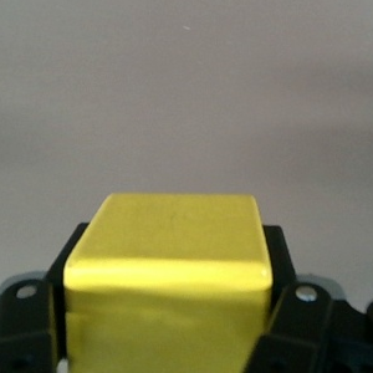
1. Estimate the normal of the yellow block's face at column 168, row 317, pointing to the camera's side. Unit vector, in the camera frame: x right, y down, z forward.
(-0.08, 0.36, -0.93)
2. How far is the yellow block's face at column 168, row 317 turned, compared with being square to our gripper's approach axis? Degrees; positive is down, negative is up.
2
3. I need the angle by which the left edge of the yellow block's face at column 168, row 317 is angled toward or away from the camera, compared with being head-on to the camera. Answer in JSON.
{"direction": "away", "degrees": 8}
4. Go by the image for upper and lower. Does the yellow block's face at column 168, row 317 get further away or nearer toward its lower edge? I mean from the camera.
further away
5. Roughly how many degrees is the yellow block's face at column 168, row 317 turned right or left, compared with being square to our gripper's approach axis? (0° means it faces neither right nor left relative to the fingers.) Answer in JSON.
{"direction": "left", "degrees": 2}
